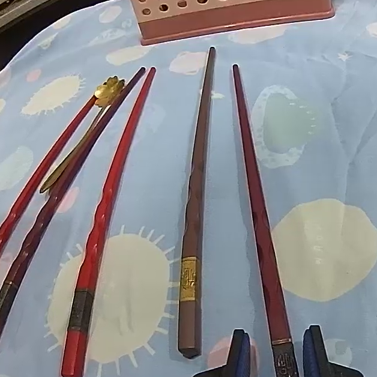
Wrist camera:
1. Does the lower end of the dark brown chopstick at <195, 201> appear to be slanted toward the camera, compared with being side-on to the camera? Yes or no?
yes
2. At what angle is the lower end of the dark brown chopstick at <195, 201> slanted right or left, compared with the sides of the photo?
4 degrees left
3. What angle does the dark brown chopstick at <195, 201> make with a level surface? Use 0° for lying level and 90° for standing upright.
1 degree
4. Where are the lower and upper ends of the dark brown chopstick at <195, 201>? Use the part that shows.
<188, 358> and <212, 46>
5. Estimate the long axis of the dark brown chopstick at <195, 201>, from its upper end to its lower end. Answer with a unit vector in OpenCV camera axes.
[-0.07, 0.71, -0.71]
